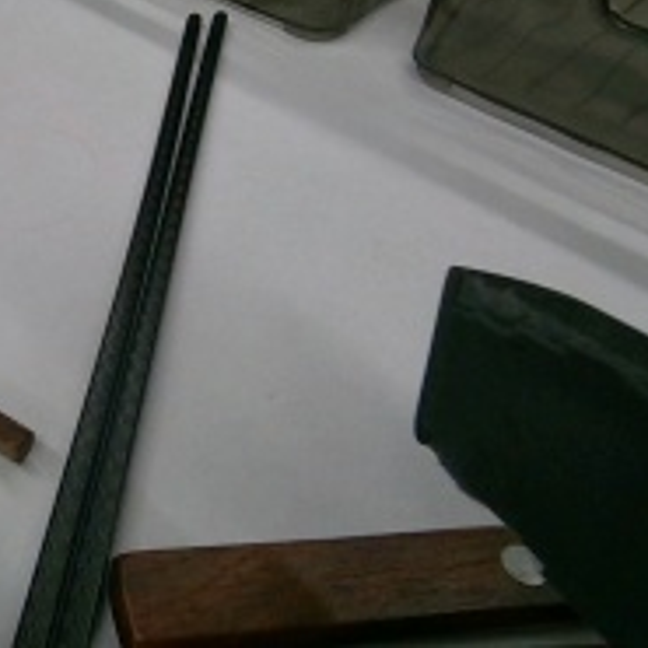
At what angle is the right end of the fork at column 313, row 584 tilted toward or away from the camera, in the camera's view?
away by 17 degrees
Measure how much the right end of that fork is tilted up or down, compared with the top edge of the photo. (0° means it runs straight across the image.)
up by 2 degrees
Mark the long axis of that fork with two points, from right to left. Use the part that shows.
column 556, row 574 and column 110, row 592
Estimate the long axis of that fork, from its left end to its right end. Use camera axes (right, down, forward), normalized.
(0.94, -0.09, 0.33)
